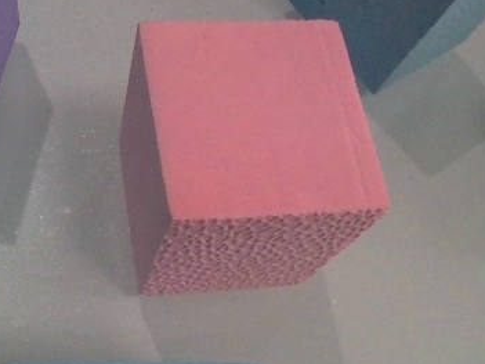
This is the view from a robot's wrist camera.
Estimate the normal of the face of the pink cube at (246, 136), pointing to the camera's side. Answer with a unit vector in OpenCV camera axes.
x=0.27, y=-0.49, z=-0.83
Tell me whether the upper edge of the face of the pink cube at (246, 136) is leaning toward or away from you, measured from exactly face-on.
away from me
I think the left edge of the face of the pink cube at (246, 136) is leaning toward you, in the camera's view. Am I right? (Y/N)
Y
